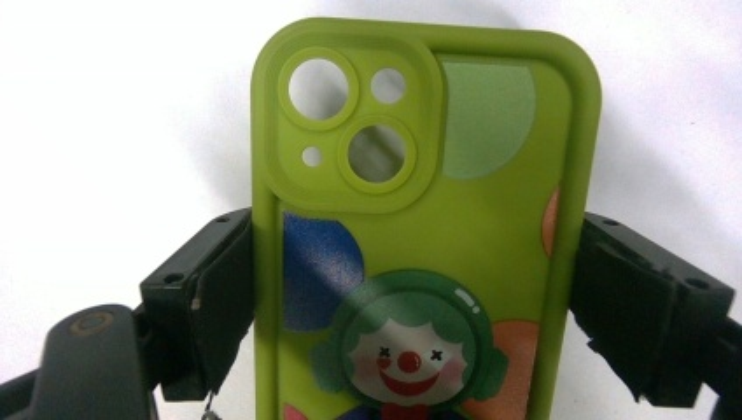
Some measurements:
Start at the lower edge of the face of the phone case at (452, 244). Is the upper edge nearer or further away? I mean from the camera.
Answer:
nearer
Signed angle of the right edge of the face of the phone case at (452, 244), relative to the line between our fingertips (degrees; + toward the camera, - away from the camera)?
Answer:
1
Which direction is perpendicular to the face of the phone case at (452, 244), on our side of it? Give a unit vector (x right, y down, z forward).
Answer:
x=-0.01, y=0.17, z=-0.98
